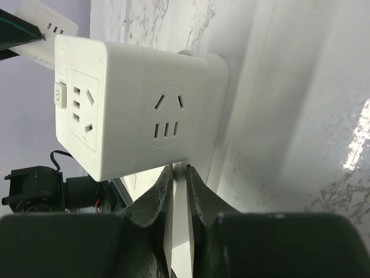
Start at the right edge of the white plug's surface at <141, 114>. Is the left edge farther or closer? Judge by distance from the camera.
Closer.
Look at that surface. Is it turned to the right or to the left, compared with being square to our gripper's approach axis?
To the right.
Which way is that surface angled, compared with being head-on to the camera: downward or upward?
Downward.
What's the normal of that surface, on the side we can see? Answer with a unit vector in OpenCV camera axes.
(0.67, 0.39, -0.63)
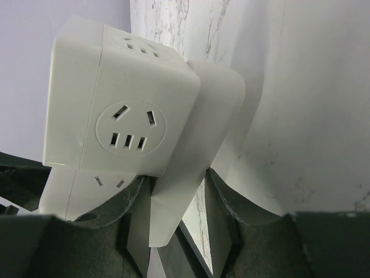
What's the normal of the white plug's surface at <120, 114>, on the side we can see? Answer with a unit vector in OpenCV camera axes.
(0.27, 0.56, -0.79)
